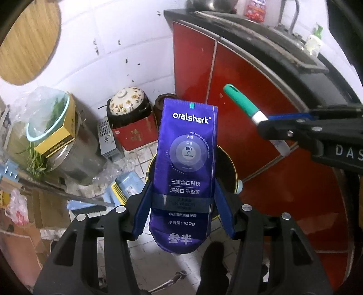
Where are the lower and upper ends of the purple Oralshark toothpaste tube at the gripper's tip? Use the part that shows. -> (175, 253) and (193, 100)
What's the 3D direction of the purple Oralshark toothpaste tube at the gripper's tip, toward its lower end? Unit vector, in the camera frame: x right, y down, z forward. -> (-0.12, 0.96, -0.26)
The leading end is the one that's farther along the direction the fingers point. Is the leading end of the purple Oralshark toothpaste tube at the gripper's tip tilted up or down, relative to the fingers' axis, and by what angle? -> up by 59°
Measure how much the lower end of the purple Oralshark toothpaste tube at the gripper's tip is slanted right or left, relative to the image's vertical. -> left by 7°
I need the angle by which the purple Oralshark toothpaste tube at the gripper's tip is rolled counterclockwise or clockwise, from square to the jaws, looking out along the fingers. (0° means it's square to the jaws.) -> clockwise by 8°
